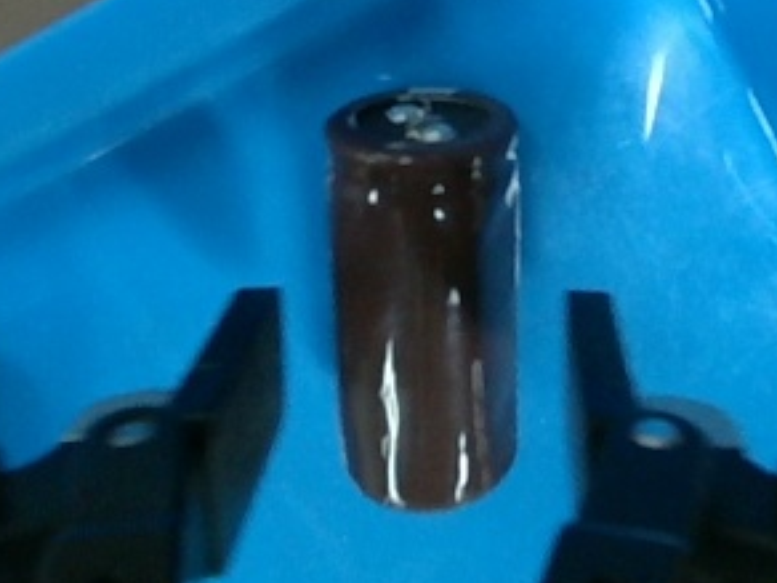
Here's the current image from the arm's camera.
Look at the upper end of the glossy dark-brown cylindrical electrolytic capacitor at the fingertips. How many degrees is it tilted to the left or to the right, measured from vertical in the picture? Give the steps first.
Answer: Ends: upper (417,91); lower (431,508)
Result: Left by 2°
